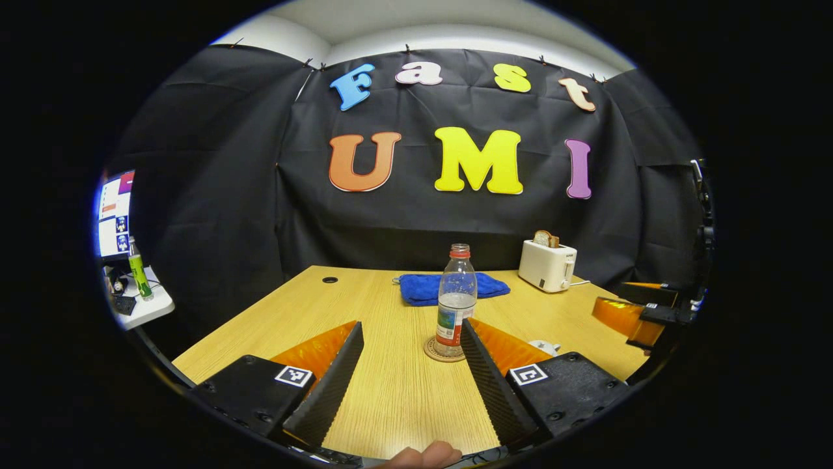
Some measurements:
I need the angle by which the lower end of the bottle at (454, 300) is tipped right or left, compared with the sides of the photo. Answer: left by 11 degrees
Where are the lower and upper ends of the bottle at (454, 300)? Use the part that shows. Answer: (442, 356) and (463, 243)
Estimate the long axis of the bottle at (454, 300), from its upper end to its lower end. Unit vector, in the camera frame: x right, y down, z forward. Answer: (-0.10, 0.99, 0.03)
